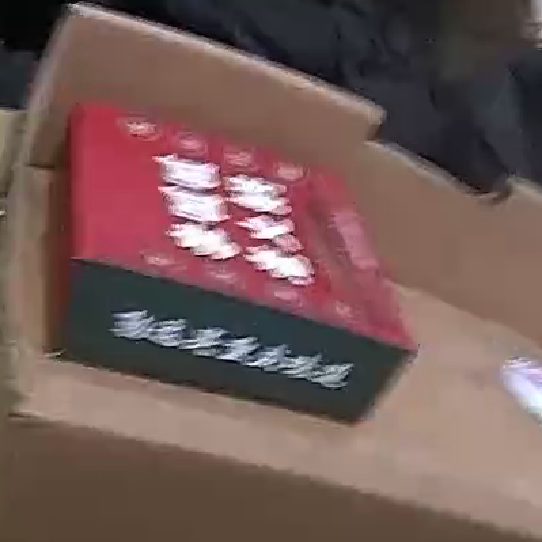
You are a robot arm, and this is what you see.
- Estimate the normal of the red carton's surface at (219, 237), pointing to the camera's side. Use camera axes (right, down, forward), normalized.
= (0.45, -0.76, -0.47)
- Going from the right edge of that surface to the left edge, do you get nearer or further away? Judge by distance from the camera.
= nearer
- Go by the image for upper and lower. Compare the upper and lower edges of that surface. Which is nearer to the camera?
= lower
